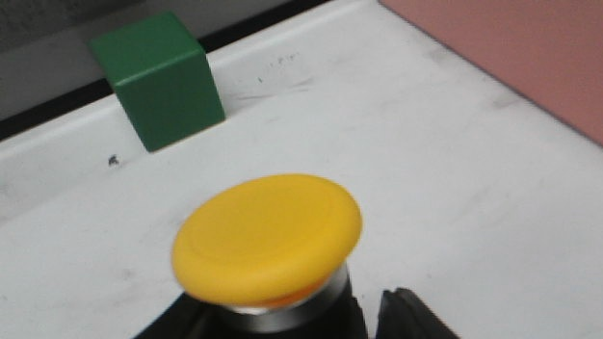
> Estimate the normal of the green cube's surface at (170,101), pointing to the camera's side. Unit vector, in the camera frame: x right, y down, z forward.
(0.47, 0.62, -0.63)
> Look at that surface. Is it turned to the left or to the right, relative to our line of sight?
Right
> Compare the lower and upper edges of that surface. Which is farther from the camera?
Lower
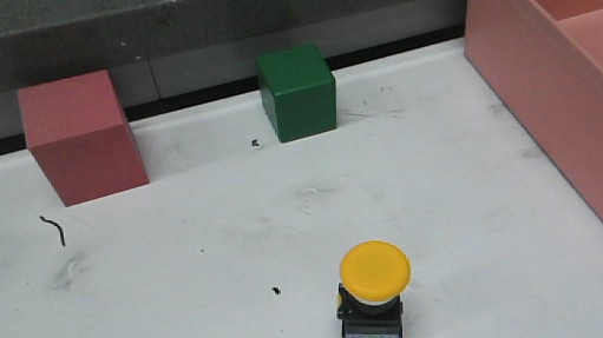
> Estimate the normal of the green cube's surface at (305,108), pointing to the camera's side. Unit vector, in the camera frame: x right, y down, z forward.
(0.28, 0.68, -0.67)
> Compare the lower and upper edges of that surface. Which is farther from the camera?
Lower
